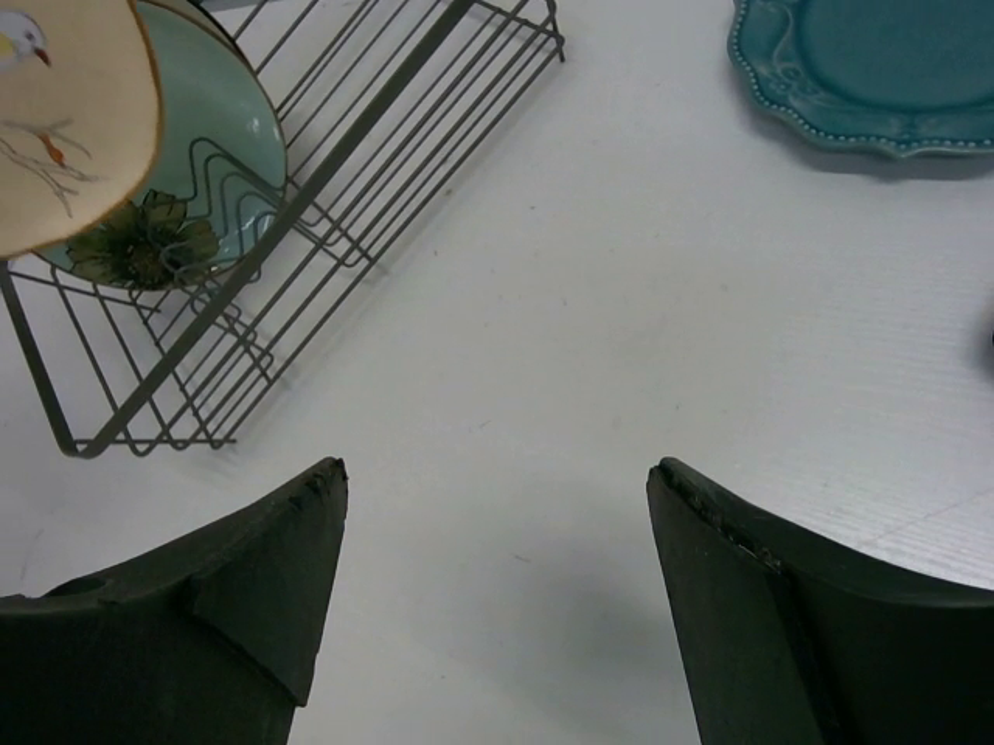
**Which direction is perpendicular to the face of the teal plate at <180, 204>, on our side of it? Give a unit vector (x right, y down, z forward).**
[0.12, 0.43, -0.89]

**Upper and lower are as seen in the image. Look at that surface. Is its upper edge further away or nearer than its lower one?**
Nearer.

